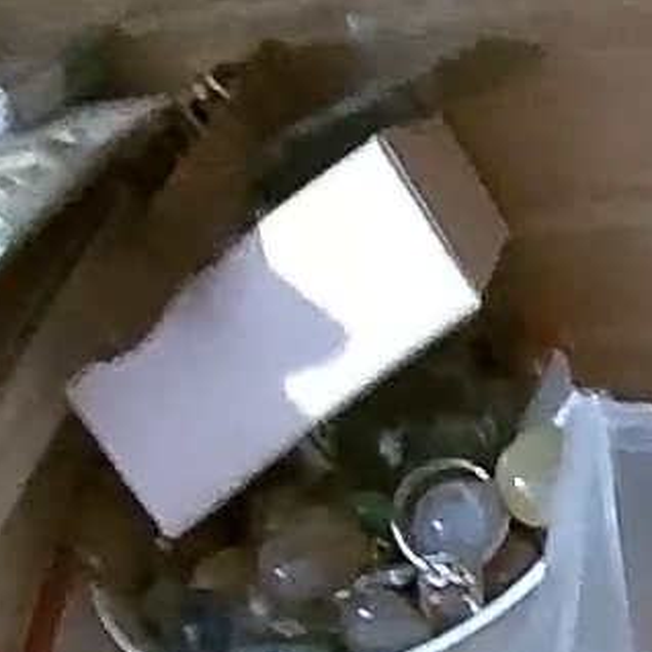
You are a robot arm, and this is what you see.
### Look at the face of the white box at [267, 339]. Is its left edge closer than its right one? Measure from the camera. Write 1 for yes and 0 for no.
0

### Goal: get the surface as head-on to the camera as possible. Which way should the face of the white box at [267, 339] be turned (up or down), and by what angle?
turn it up by 16 degrees

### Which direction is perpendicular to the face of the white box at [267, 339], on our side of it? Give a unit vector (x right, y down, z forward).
x=-0.17, y=0.26, z=-0.95

